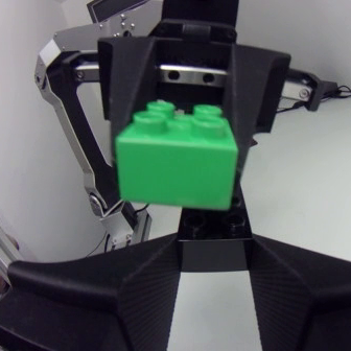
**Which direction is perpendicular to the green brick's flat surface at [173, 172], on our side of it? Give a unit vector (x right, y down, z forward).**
x=-0.12, y=0.46, z=-0.88

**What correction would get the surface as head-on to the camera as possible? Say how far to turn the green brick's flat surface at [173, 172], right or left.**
turn it 8 degrees right

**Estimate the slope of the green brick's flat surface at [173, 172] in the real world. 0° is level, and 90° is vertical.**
88 degrees

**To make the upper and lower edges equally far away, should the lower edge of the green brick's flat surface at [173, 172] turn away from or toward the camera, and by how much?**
turn it 27 degrees toward the camera

